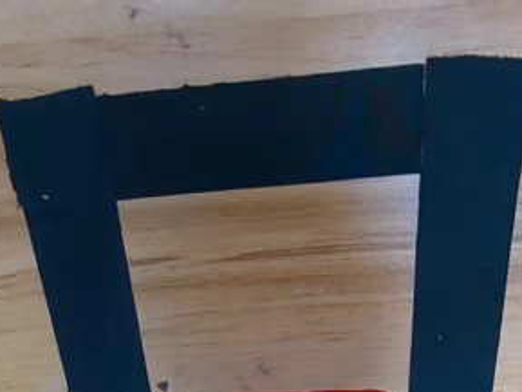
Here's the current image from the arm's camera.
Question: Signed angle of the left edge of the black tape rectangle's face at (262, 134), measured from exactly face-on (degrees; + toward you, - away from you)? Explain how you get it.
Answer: Normal (right, down, forward): [-0.01, 0.25, -0.97]
Result: -1

